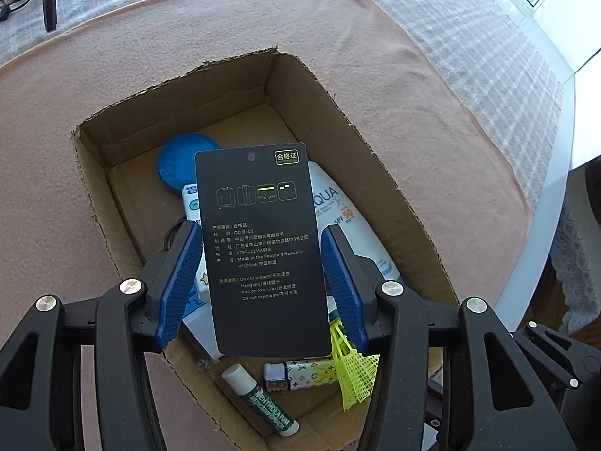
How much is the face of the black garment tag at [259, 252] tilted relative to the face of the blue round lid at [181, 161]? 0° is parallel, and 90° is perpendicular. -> 17 deg
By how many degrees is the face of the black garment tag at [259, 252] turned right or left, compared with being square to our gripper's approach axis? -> right by 2 deg
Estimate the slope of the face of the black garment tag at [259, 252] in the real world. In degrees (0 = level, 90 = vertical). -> 14 deg
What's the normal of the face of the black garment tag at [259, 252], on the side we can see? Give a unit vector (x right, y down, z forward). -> [0.16, -0.03, -0.99]
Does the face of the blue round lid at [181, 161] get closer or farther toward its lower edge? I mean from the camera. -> closer
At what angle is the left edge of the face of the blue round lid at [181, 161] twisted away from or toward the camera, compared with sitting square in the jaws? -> toward the camera by 7 deg
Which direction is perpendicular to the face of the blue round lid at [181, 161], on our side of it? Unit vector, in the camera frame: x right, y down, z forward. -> [0.25, -0.31, -0.92]
